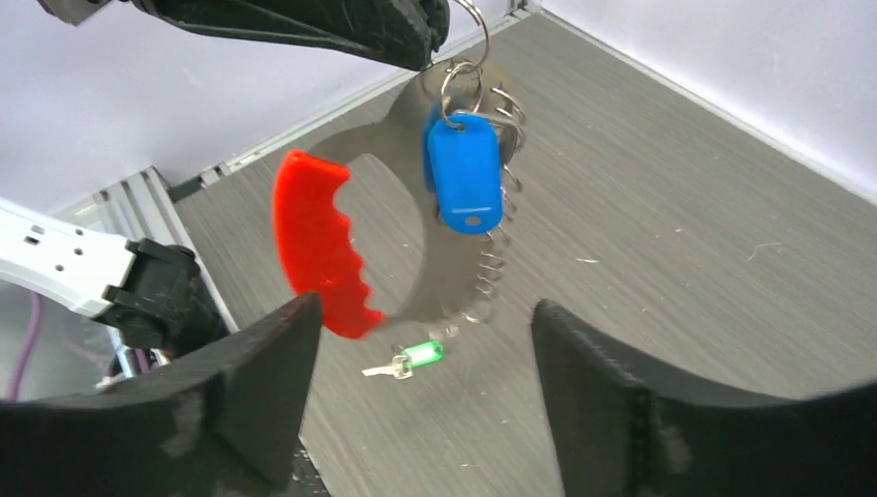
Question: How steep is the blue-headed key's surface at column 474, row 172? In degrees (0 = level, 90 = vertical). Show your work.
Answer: Normal (right, down, forward): (0.35, 0.48, -0.81)
Up: (-0.06, -0.55, -0.84)
Result: 67°.

